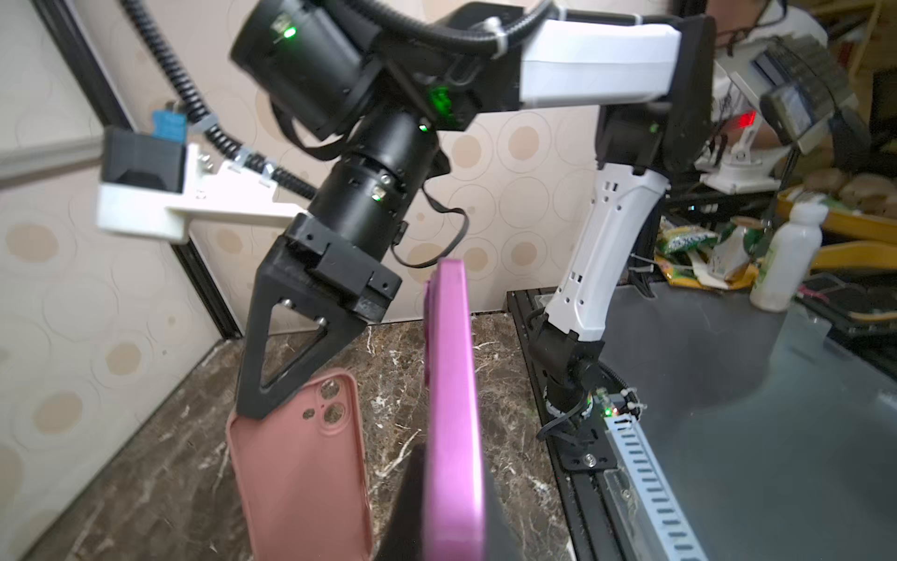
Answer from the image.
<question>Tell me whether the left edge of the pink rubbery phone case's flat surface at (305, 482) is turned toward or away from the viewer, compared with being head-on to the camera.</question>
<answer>Toward</answer>
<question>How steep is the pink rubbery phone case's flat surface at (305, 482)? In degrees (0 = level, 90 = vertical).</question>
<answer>65°</answer>
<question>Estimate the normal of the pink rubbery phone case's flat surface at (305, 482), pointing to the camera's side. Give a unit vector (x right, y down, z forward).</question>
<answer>[0.60, -0.12, -0.79]</answer>
